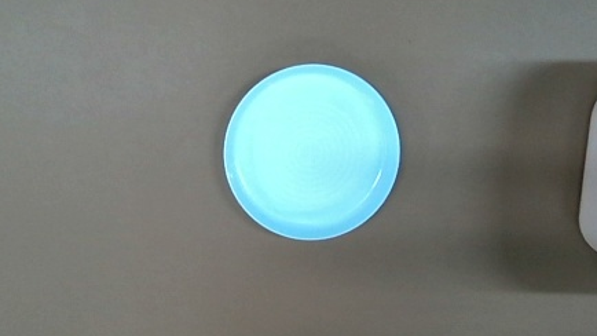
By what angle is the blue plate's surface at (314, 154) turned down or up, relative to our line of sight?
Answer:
5° down
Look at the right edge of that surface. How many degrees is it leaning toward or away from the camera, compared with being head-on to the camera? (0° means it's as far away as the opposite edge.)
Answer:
5° away from the camera
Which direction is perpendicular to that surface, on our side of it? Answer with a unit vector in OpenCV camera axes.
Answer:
(0.06, 0.11, -0.99)
